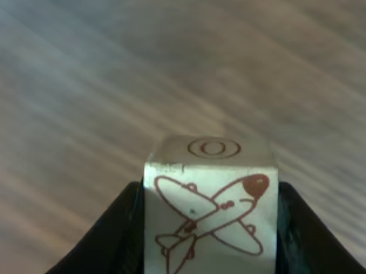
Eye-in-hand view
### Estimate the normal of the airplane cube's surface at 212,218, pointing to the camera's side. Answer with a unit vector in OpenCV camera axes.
(-0.12, 0.25, -0.96)

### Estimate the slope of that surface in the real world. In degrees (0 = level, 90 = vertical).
23 degrees

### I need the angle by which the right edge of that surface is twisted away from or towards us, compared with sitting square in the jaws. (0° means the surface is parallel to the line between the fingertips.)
Towards by 2 degrees

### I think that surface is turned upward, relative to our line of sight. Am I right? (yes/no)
No

